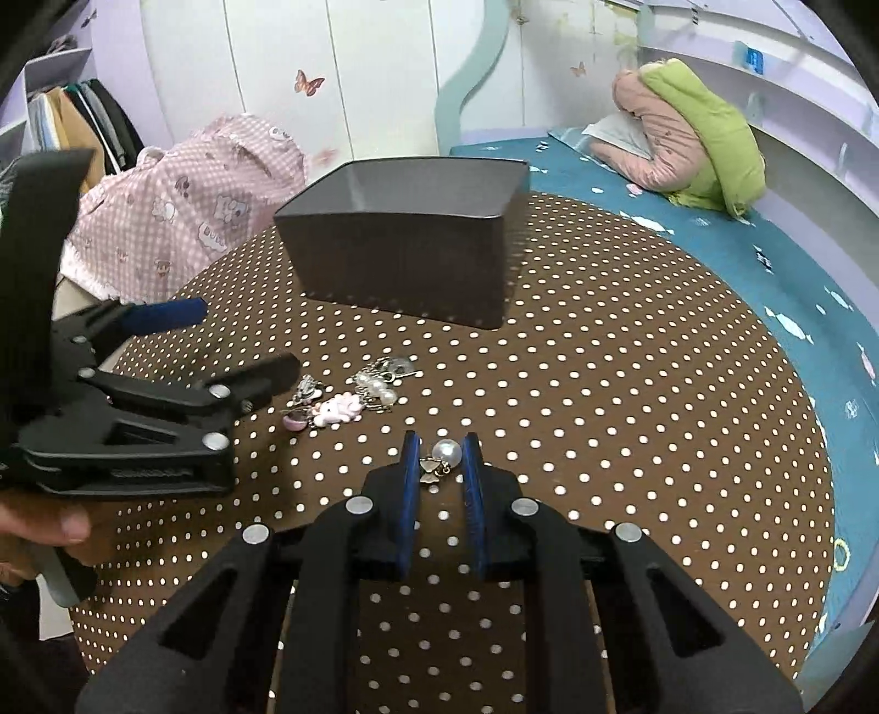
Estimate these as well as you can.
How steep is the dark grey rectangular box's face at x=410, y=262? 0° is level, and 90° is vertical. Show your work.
Normal (right, down, forward): (-0.35, 0.74, -0.58)
Up: (-0.11, -0.65, -0.75)
Result: 90°.
